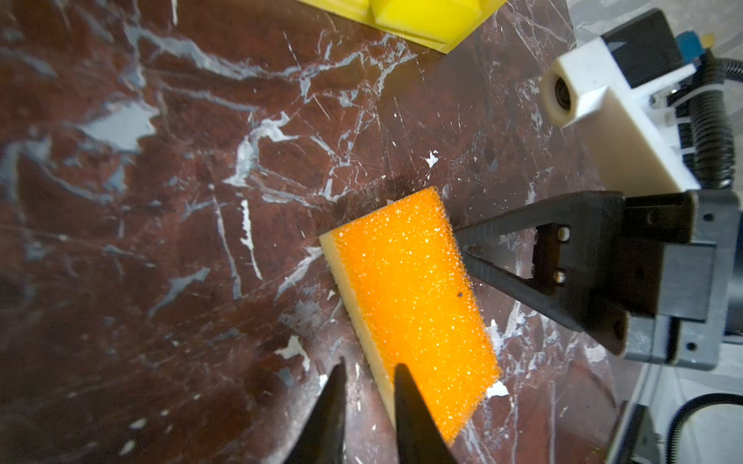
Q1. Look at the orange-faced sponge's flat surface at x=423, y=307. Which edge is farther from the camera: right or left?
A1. right

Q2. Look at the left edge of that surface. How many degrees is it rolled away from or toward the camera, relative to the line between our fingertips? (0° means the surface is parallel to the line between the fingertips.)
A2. 26° toward

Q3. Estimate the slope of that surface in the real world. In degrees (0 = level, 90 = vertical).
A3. 7°

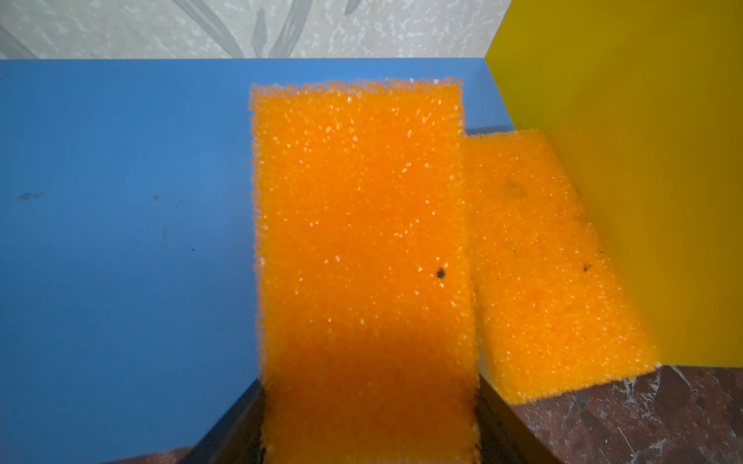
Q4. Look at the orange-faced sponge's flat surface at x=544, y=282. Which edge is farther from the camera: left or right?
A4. right

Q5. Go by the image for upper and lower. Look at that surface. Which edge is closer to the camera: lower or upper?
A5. lower

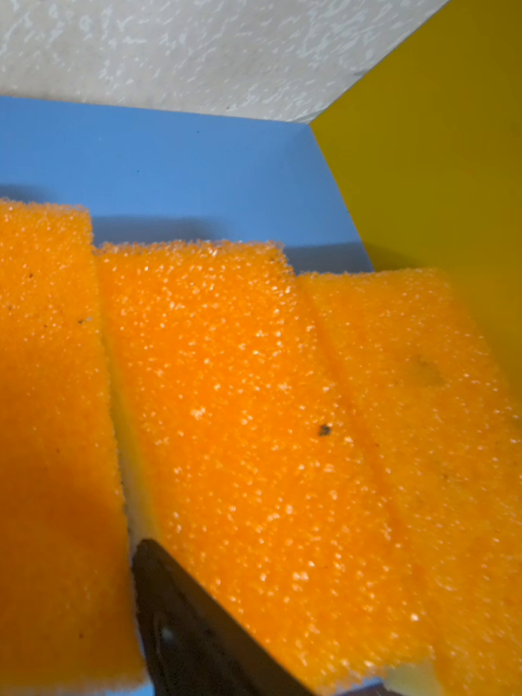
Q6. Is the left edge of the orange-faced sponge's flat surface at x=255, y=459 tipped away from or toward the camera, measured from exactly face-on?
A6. toward

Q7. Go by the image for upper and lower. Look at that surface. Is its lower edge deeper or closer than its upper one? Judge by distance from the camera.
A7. closer

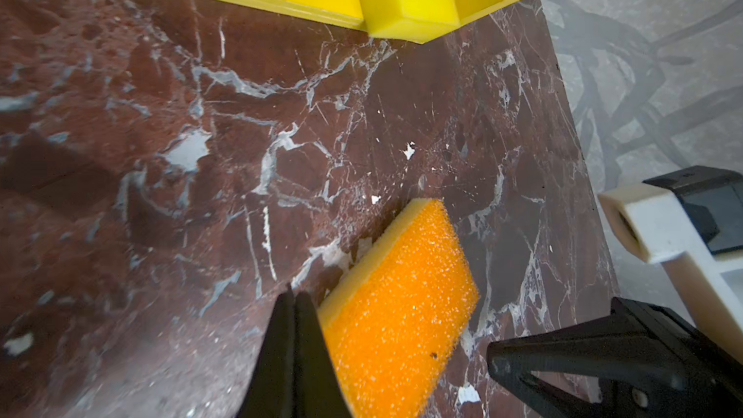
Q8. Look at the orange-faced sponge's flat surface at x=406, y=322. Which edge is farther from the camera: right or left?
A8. right

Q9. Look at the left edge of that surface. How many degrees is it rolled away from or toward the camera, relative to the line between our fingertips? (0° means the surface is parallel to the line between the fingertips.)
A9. 33° toward

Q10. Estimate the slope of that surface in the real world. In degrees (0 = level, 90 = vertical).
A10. 2°

